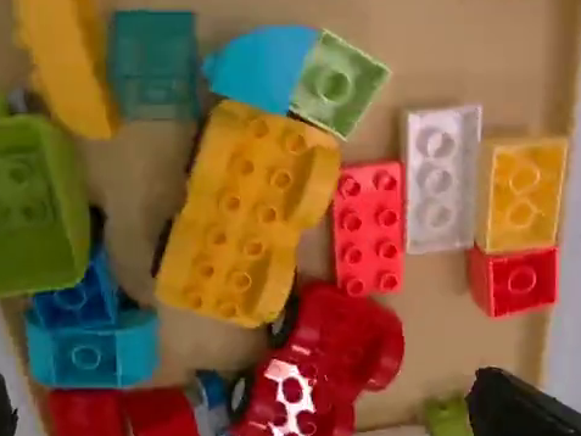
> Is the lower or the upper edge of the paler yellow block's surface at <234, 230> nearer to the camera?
Upper.
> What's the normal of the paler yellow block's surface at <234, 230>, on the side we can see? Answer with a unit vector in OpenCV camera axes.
x=0.18, y=0.30, z=-0.94
